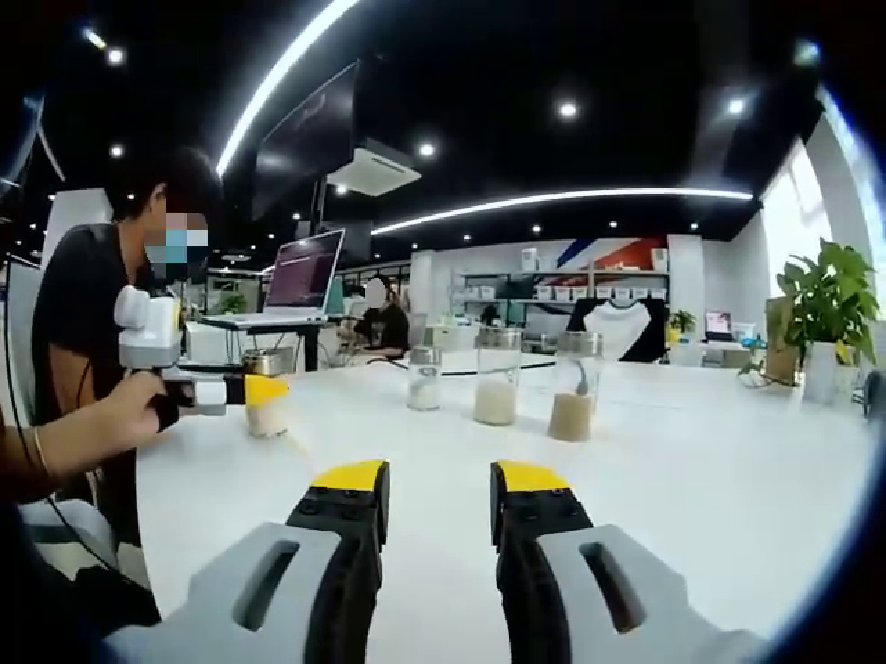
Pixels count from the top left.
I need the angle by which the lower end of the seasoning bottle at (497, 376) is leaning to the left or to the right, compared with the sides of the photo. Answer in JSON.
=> {"direction": "left", "degrees": 4}
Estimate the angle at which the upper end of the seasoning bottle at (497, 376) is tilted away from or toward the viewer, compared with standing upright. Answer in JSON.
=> {"direction": "none", "degrees": 0}
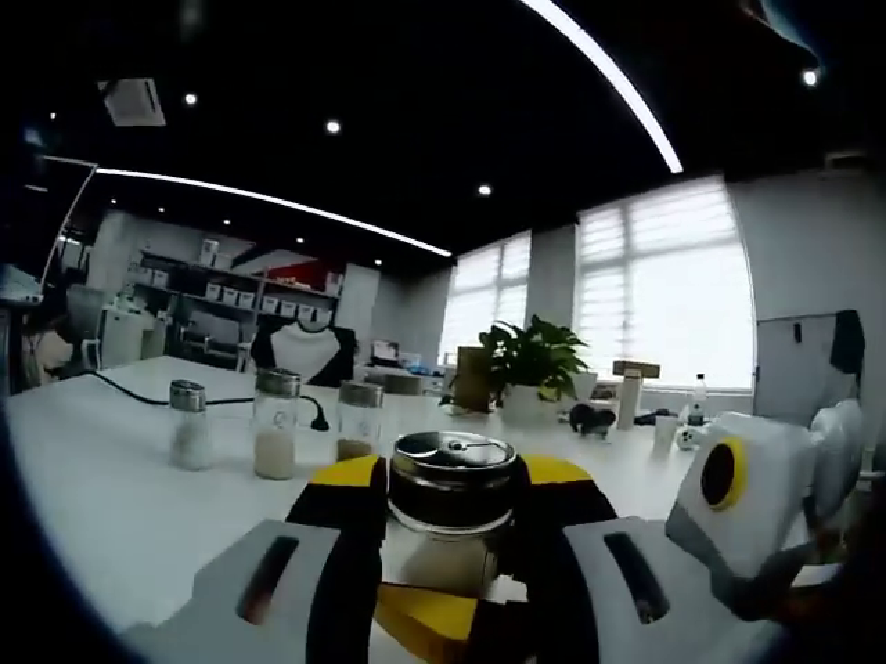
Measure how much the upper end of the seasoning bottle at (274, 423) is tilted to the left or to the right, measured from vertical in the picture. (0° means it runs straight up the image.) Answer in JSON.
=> {"direction": "right", "degrees": 1}
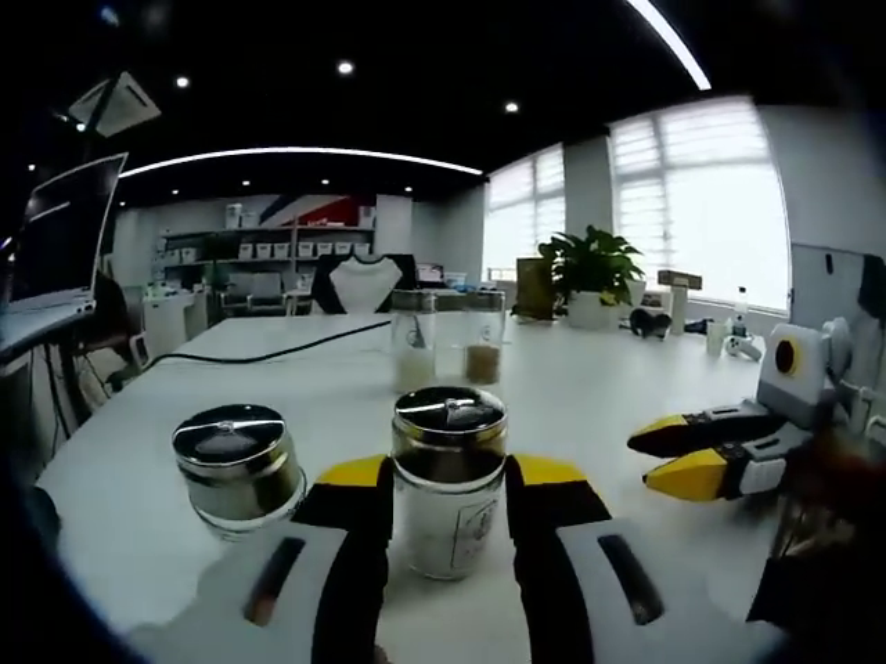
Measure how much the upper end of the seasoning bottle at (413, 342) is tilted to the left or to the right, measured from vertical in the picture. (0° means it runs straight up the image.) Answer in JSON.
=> {"direction": "left", "degrees": 1}
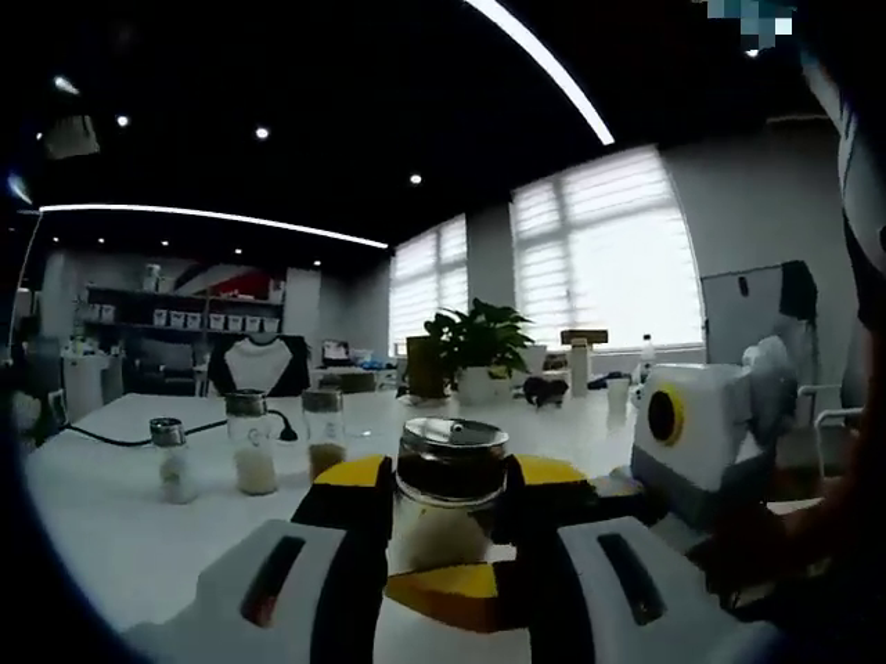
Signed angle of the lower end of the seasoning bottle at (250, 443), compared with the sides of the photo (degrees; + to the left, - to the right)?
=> -8
